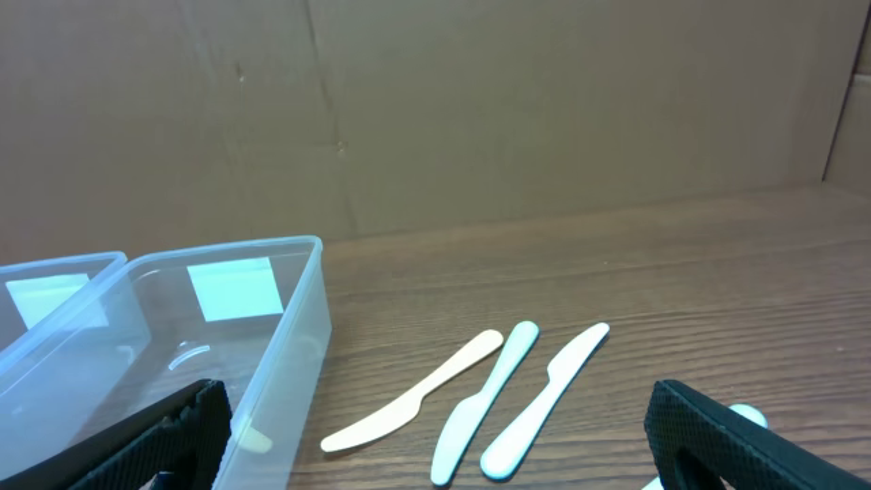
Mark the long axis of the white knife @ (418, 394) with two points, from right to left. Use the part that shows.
(499, 332) and (329, 461)

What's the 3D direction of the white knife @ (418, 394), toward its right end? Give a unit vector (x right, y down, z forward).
x=0.73, y=-0.38, z=0.57

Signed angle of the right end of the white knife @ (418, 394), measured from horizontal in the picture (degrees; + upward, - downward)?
37

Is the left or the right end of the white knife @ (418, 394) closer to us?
Left

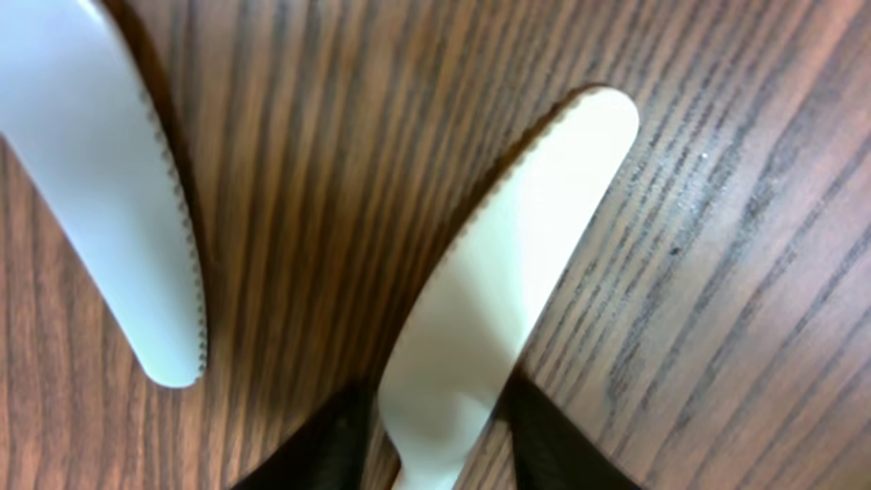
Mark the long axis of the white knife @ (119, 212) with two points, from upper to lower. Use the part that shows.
(31, 0) and (189, 384)

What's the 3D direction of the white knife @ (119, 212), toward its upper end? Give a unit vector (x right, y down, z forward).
x=-0.09, y=-0.91, z=-0.41

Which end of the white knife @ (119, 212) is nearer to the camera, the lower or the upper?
Upper

